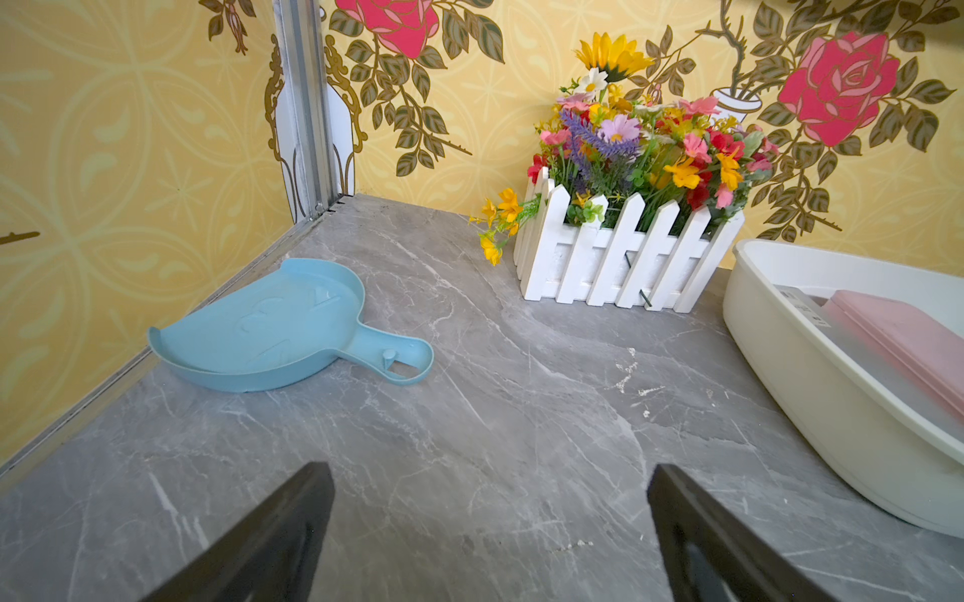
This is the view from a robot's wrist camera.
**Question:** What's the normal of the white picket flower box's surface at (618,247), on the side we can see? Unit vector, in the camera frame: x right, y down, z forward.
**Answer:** [0.07, 0.64, -0.77]

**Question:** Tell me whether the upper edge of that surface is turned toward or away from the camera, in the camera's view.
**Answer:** Toward.

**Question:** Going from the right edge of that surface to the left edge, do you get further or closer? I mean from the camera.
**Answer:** Closer.

